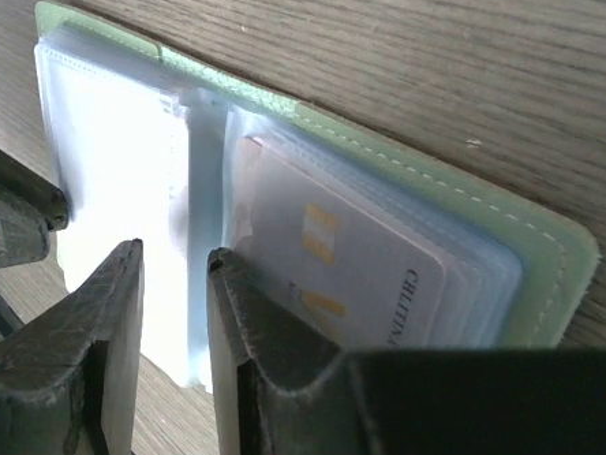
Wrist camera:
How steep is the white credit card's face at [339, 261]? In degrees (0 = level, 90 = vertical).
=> 3°
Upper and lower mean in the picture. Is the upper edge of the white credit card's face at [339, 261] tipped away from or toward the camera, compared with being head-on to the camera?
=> Toward
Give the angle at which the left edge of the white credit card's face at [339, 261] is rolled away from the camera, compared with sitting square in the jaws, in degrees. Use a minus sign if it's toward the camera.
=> 52
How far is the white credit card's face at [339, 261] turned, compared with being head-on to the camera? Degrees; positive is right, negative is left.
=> -42
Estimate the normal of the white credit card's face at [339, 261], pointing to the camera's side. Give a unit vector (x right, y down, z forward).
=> x=-0.67, y=0.32, z=-0.68
